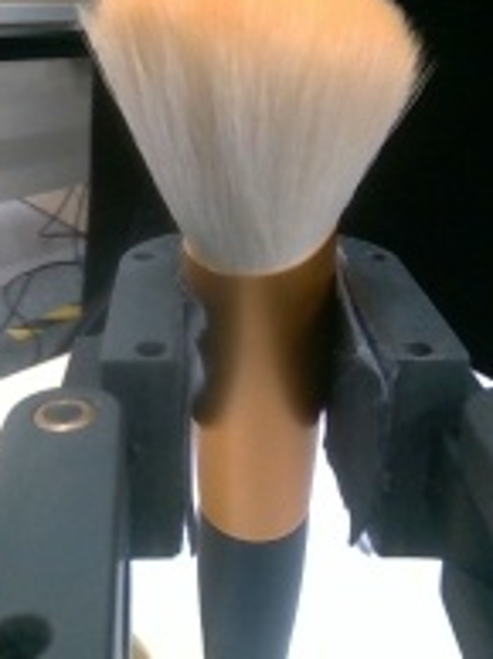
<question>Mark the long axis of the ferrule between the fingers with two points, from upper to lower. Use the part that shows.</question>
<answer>(282, 234) and (247, 540)</answer>
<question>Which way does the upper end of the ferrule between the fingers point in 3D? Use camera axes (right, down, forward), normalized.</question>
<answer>[0.09, -0.87, -0.48]</answer>
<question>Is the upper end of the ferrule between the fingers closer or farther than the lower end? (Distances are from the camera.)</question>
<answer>Closer.</answer>
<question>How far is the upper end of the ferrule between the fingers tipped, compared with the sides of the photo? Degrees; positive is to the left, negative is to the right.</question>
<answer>-6</answer>
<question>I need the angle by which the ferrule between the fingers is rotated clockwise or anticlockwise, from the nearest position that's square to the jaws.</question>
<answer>3 deg clockwise.</answer>
